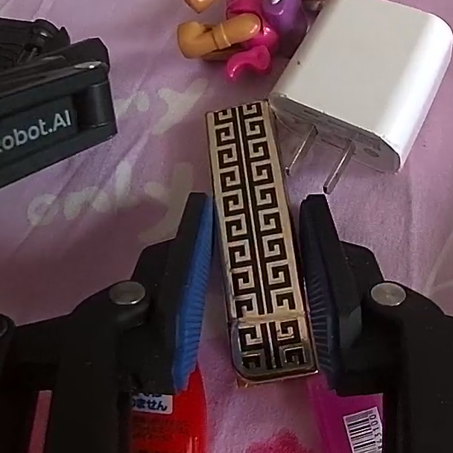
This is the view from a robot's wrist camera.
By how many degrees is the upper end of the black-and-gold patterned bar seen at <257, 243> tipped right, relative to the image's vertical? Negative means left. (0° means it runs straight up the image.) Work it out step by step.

Ends: upper <236, 104>; lower <279, 380>
Result: -9

